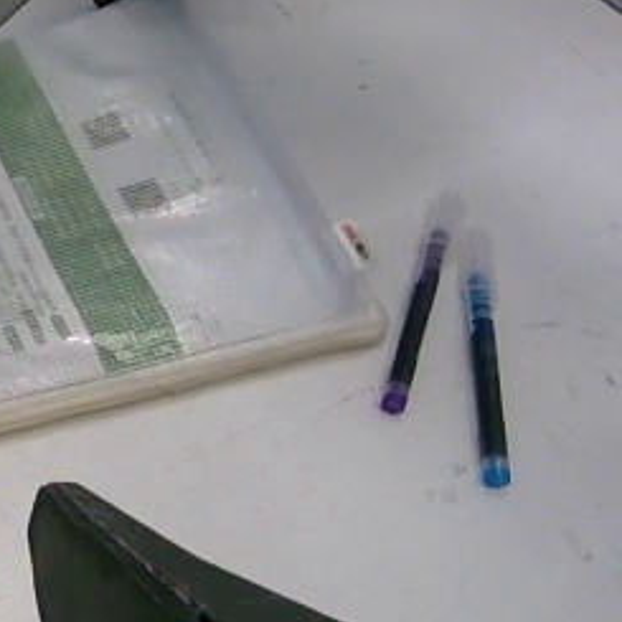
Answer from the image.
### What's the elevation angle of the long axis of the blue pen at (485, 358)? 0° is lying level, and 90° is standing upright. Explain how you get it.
Ends: upper (474, 229); lower (495, 488)
Axis, lower to upper (right, down, forward): [0.01, -0.76, 0.65]
Up: [0.45, -0.55, -0.70]
Result: 2°

